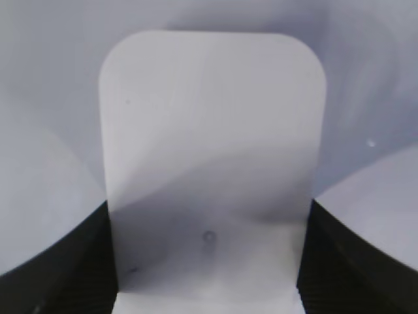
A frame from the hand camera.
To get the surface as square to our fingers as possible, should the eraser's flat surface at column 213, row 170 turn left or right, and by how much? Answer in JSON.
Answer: {"turn": "right", "degrees": 1}
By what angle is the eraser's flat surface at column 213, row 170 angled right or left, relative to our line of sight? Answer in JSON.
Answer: {"direction": "right", "degrees": 1}
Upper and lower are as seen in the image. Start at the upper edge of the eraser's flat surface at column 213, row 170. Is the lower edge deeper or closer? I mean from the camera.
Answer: deeper
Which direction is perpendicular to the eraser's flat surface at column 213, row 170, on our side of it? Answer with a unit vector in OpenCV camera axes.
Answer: x=0.00, y=0.37, z=-0.93
